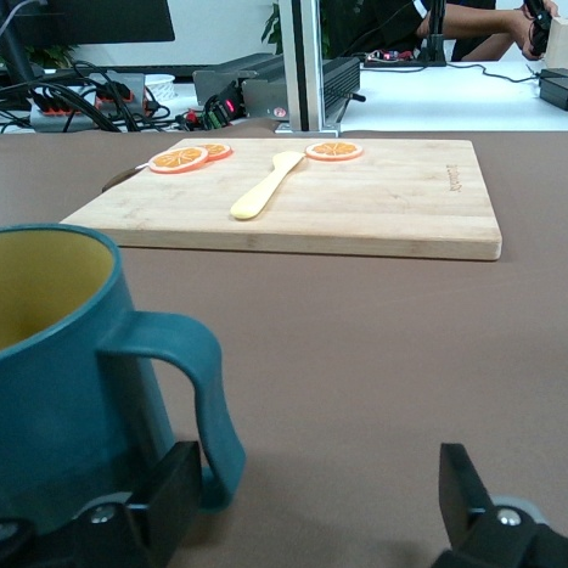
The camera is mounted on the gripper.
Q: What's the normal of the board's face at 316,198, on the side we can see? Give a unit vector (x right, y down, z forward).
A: x=-0.10, y=-0.84, z=-0.53
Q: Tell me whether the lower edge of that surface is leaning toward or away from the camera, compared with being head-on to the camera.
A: Toward the camera
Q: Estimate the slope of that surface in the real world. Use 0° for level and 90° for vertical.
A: 1°
